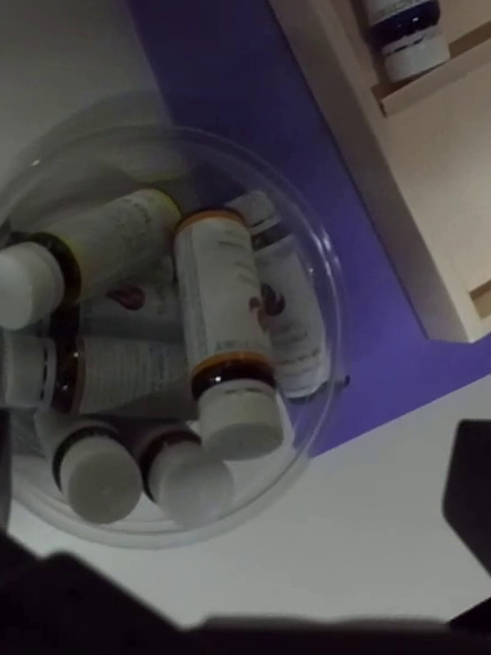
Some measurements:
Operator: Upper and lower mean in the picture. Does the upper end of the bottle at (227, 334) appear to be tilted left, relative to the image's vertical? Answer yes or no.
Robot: yes
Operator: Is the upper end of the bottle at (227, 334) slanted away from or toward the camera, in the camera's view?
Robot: away
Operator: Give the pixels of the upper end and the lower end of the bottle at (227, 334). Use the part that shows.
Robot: (209, 210) and (246, 459)
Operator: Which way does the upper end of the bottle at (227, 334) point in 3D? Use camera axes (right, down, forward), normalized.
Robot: x=-0.14, y=-0.83, z=0.55
